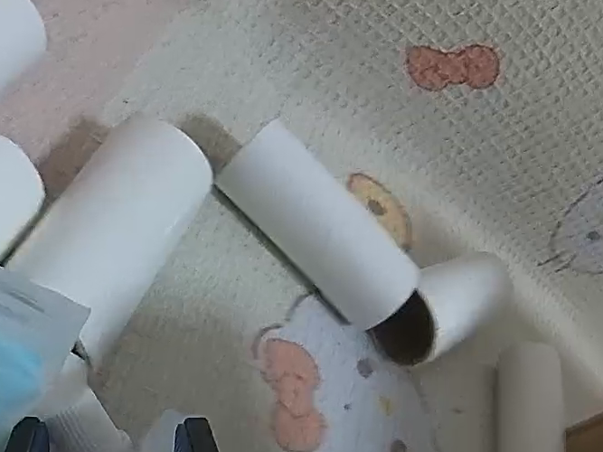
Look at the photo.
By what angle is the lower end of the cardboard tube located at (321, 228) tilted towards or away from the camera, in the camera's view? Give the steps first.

Ends: lower (394, 312); upper (243, 147)
Axis, upper to lower (right, down, forward): (0.68, 0.72, 0.12)
Result: 9 deg away from the camera

